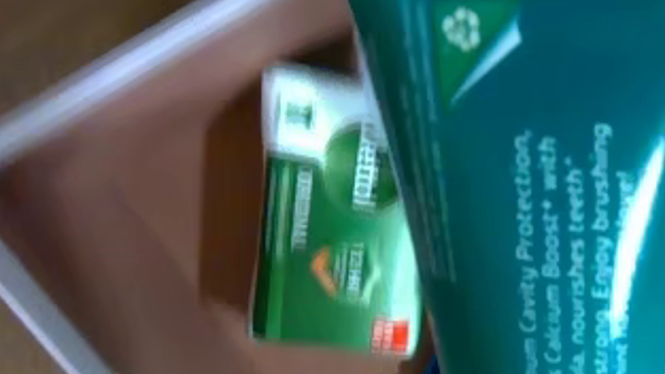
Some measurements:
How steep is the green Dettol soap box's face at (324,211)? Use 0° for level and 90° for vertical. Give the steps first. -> Normal (right, down, forward): [-0.13, 0.03, -0.99]
Up: [-0.17, 0.03, -0.99]
Result: 2°
